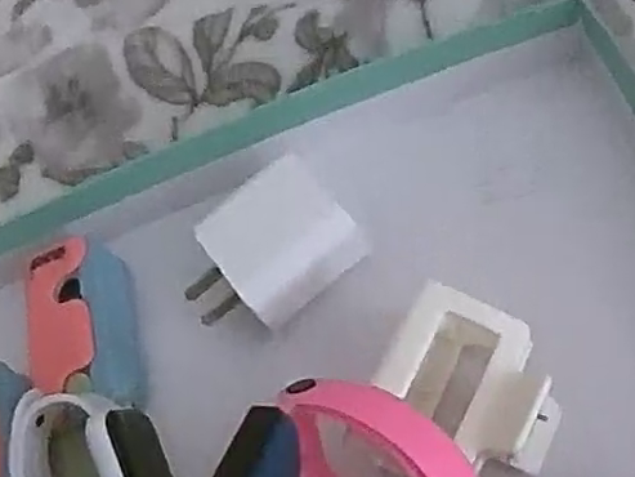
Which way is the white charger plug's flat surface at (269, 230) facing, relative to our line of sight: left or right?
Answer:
Left
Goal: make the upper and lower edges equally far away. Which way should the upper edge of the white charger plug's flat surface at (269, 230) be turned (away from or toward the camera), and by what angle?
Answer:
Turn it toward the camera by 28 deg
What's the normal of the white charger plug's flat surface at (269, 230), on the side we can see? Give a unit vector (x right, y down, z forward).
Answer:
x=-0.32, y=-0.43, z=-0.84
